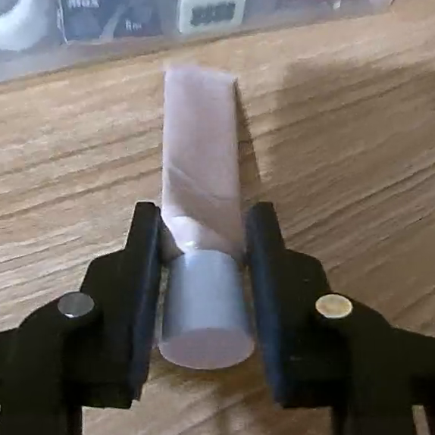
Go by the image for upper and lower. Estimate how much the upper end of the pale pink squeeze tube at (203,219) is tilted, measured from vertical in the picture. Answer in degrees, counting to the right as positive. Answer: -4
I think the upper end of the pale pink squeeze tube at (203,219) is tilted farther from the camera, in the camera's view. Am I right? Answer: Yes
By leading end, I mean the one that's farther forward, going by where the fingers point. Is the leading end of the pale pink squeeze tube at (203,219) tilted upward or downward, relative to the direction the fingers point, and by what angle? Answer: Upward by 15°
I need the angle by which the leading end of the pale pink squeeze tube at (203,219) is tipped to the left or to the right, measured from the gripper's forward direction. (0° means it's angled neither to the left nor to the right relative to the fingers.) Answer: To the left by 2°
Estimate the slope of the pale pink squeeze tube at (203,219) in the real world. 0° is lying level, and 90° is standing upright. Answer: 18°
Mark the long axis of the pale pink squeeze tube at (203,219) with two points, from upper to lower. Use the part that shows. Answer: (194,67) and (212,369)
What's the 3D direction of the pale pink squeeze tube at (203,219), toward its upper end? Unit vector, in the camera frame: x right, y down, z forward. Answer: x=-0.07, y=-0.70, z=0.71
